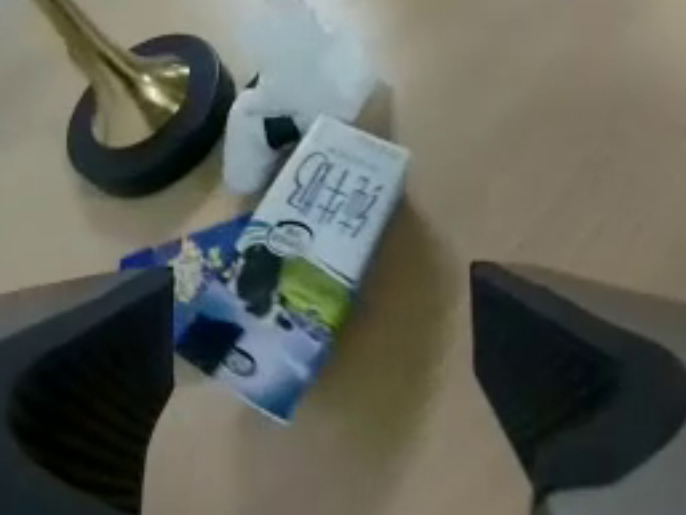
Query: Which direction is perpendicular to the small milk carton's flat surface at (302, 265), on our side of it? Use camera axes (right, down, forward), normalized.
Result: (0.05, -0.25, -0.97)
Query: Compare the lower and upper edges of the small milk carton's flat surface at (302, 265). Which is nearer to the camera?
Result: lower
